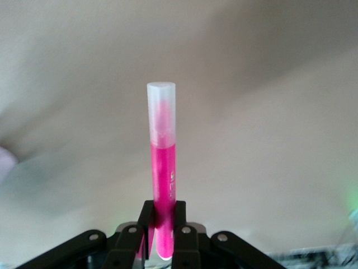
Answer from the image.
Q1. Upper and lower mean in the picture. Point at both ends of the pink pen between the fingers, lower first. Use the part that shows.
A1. [165, 259] and [162, 82]

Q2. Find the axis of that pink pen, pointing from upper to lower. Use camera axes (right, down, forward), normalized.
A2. (-0.01, 0.94, 0.33)

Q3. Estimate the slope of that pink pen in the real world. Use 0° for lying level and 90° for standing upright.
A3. 28 degrees

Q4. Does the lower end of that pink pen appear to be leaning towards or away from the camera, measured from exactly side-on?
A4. away from the camera

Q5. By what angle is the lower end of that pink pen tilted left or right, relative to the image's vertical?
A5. right by 1 degree

